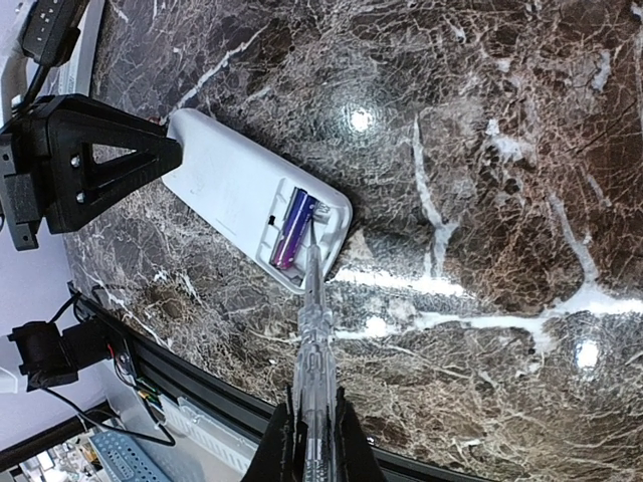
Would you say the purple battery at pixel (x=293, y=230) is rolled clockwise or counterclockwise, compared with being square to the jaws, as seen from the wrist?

clockwise

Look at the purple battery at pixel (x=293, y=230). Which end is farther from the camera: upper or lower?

the lower end

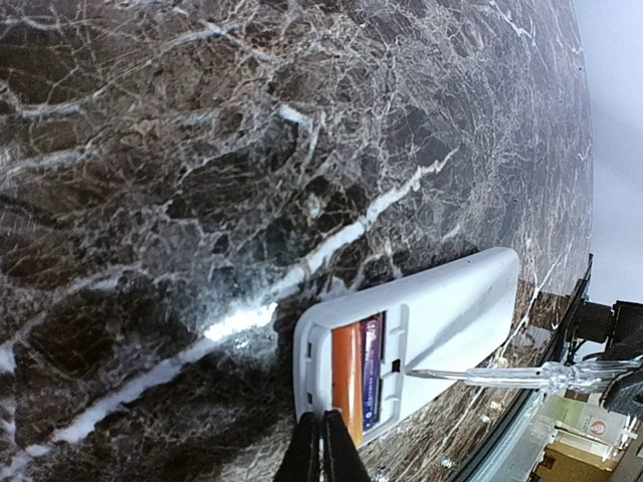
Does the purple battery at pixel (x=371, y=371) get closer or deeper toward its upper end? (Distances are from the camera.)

closer

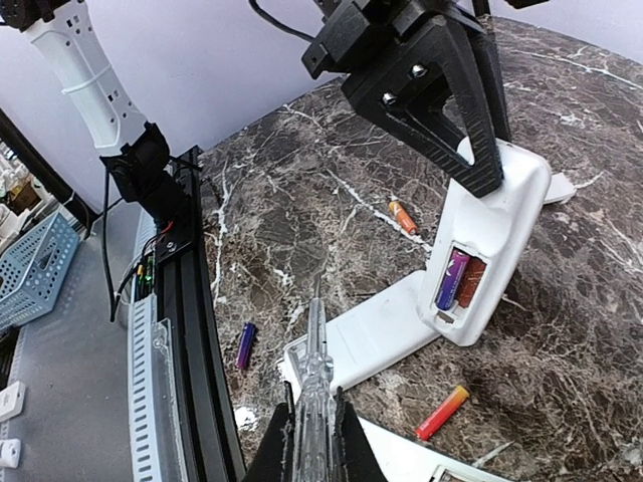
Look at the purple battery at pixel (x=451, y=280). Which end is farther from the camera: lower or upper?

the lower end

